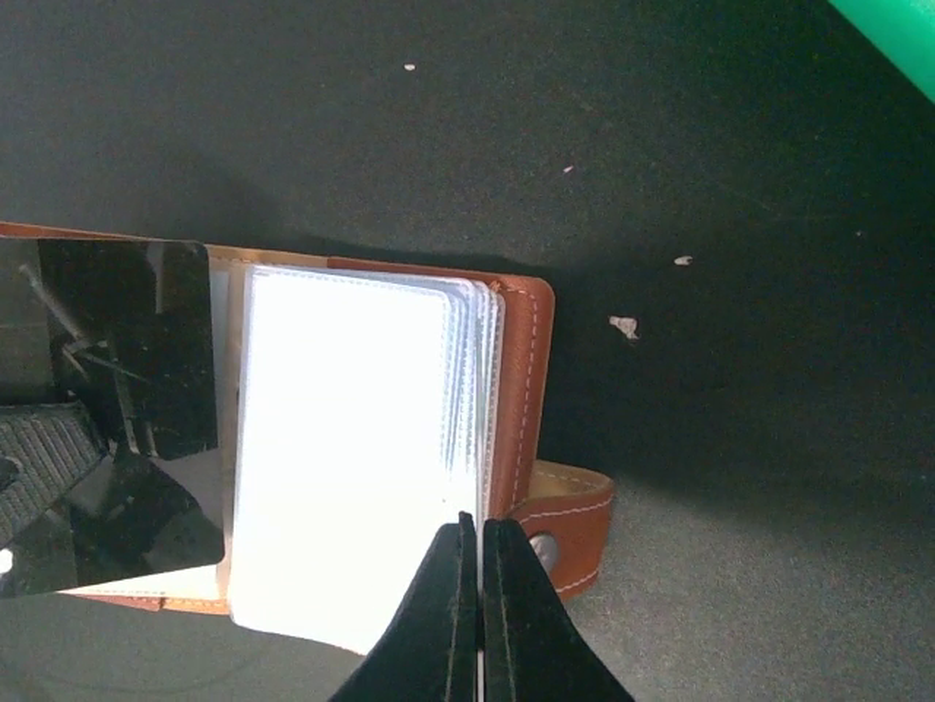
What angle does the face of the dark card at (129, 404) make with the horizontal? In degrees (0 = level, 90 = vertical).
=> 43 degrees.
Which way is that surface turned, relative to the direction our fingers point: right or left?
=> Right.
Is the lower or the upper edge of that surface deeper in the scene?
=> The lower edge.
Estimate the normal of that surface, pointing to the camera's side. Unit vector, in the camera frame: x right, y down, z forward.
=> x=0.39, y=0.12, z=-0.91
